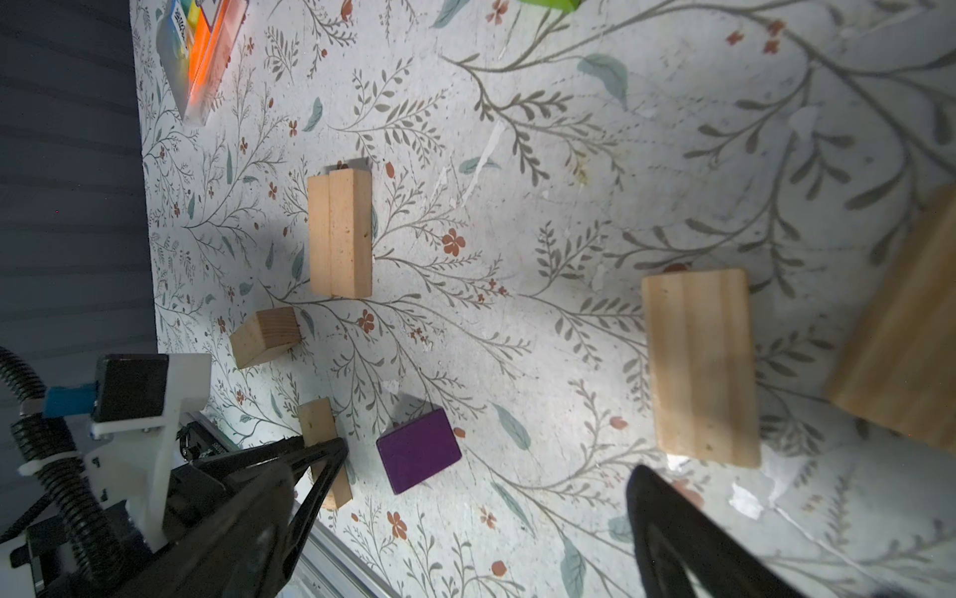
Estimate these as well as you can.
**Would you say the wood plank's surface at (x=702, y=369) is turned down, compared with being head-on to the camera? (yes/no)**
Yes.

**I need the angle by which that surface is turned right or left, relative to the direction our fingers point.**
Left by 38 degrees.

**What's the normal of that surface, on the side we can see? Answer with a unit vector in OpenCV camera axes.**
x=-0.54, y=0.12, z=-0.83

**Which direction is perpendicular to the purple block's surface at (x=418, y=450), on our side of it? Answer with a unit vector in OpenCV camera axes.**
x=0.18, y=-0.22, z=-0.96

